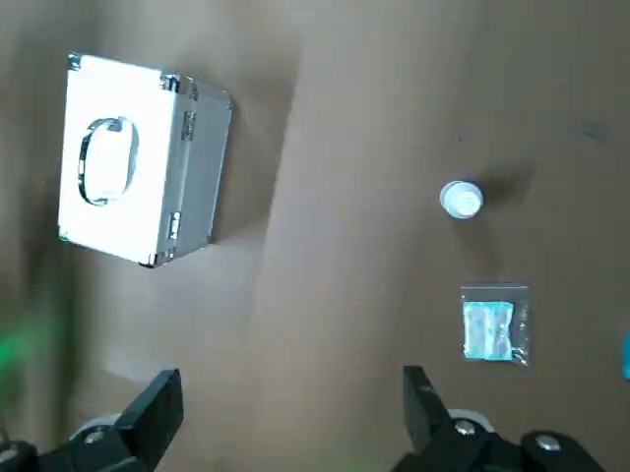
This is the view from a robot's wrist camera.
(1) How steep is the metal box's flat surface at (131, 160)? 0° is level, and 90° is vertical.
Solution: 2°.
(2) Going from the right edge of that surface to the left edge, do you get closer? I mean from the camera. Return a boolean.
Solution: False
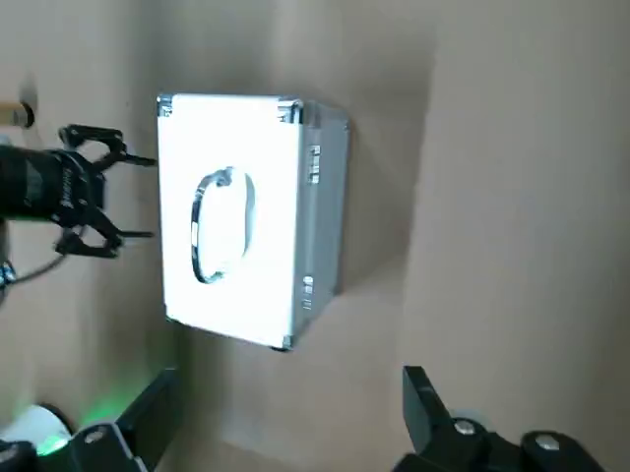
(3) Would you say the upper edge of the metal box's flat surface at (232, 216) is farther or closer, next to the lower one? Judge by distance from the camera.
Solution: Closer.
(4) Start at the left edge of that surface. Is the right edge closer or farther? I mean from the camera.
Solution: Closer.
